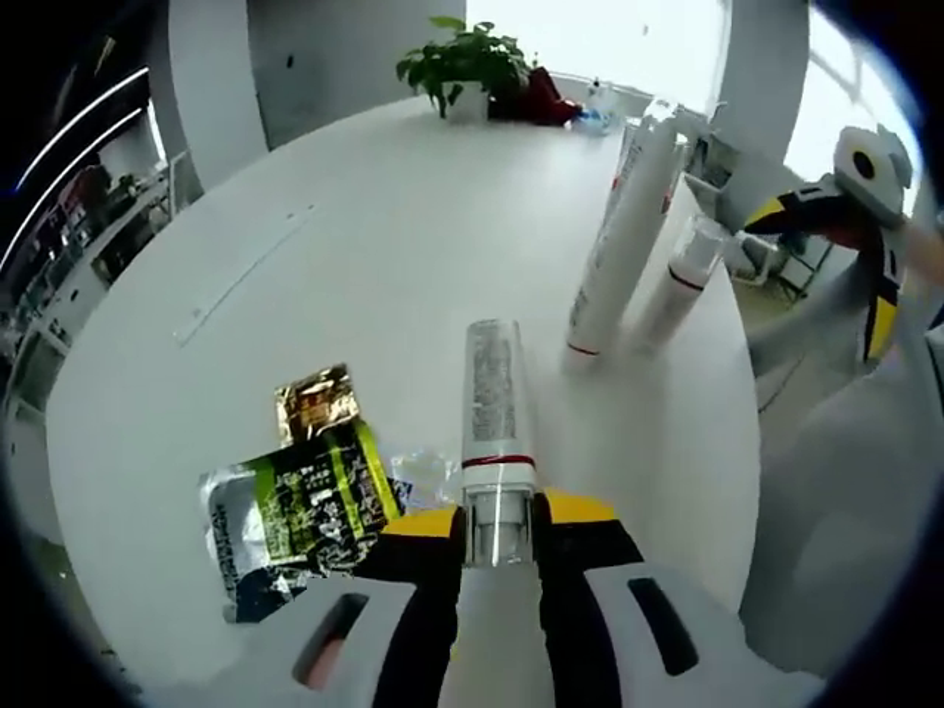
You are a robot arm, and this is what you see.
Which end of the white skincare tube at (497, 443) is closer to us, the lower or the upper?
the lower end
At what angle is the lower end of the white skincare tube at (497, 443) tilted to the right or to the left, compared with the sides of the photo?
to the right by 2°
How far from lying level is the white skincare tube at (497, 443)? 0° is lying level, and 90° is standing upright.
2°
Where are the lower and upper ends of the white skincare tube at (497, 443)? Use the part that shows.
(499, 565) and (493, 320)
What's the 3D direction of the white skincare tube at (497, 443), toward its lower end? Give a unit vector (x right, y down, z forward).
(-0.01, 0.79, -0.61)
